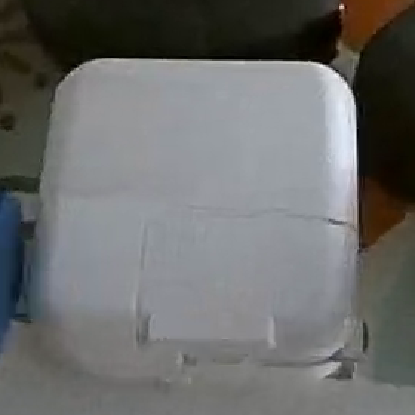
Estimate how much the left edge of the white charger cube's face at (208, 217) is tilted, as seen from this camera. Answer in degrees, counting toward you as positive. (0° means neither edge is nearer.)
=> -3
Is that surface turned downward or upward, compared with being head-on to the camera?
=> Upward
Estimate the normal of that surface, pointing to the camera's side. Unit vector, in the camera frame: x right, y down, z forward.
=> x=-0.05, y=-0.34, z=-0.94
